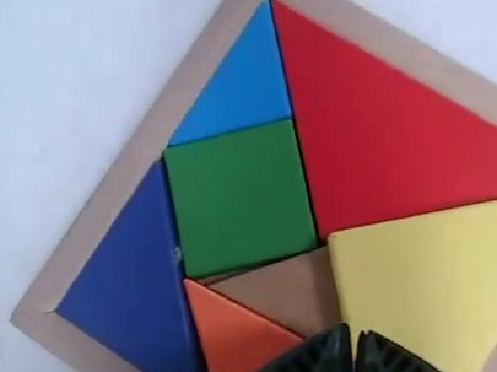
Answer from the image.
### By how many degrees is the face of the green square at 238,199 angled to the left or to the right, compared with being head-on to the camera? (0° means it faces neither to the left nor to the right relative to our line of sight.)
To the left by 16°

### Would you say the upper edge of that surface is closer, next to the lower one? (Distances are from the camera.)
No

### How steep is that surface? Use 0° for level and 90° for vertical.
0°

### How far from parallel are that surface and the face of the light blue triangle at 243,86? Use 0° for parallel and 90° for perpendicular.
1°

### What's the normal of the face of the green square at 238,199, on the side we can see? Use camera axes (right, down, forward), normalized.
(-0.25, -0.20, -0.95)

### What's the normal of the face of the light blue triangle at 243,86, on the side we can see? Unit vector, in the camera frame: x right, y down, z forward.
(-0.27, -0.20, -0.94)

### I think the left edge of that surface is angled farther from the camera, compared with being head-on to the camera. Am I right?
Yes

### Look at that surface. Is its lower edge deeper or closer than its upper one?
Closer

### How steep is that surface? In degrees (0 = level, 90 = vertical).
0°

